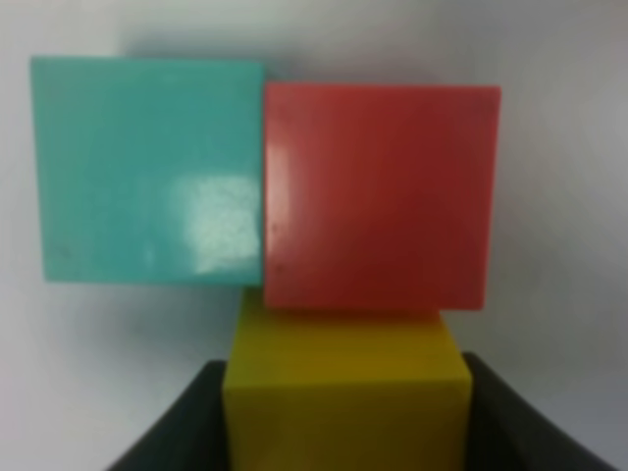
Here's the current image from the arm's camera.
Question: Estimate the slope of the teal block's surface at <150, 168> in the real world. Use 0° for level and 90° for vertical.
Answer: 2°

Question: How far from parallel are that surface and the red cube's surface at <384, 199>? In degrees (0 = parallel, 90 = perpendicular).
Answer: 1°

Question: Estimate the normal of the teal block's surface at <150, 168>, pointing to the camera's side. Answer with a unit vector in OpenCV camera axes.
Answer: [-0.01, 0.15, -0.99]

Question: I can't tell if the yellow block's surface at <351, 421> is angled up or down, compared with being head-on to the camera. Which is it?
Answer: Down

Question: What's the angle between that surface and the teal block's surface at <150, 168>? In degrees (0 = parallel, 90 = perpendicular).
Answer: 8°

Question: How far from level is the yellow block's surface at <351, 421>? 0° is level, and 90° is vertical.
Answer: 8°

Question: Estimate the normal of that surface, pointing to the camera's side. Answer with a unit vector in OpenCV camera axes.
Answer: [0.06, 0.26, -0.96]

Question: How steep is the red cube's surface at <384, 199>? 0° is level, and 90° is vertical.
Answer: 1°

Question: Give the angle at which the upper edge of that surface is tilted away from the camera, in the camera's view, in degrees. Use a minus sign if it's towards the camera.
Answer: -6

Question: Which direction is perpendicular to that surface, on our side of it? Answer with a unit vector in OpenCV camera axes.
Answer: [-0.02, 0.17, -0.99]

